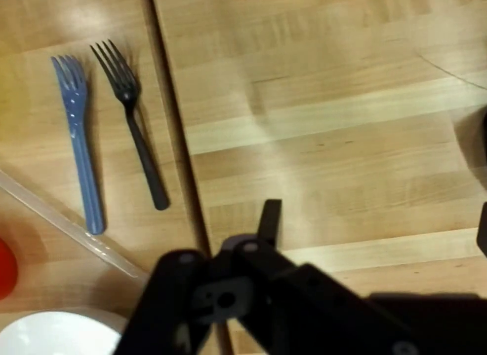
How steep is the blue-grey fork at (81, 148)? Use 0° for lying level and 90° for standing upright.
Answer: 1 degree.
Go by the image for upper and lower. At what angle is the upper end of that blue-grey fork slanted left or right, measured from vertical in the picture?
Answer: Left by 10 degrees.
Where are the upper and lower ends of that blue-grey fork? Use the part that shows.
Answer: (65, 55) and (96, 234)
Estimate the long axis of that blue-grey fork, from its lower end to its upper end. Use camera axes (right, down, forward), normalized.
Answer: [-0.08, -0.98, -0.18]
